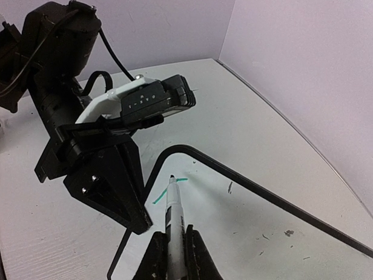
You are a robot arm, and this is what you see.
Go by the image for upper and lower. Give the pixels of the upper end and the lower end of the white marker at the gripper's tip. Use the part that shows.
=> [173, 175] and [177, 279]
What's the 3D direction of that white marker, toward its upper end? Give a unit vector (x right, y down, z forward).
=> x=-0.07, y=-0.35, z=0.94
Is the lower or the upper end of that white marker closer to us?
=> The lower end.
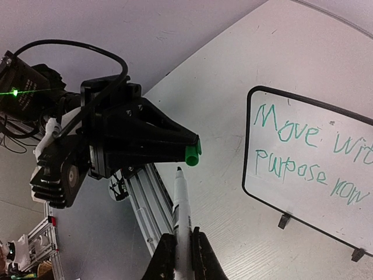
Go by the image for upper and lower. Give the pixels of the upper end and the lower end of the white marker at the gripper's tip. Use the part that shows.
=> [180, 167] and [184, 279]
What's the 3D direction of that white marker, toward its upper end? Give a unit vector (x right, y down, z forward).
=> x=-0.05, y=-0.47, z=0.88
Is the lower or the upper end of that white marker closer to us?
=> The lower end.
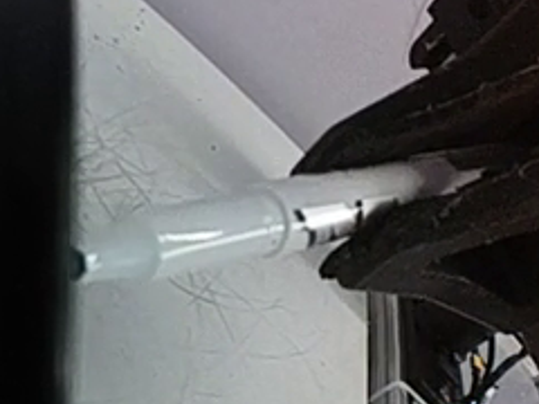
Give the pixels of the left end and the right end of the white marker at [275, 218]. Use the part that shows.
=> [77, 270] and [472, 165]
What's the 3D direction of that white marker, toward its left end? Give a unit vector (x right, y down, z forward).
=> x=-0.76, y=0.19, z=-0.62
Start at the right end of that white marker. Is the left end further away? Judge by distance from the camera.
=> No.
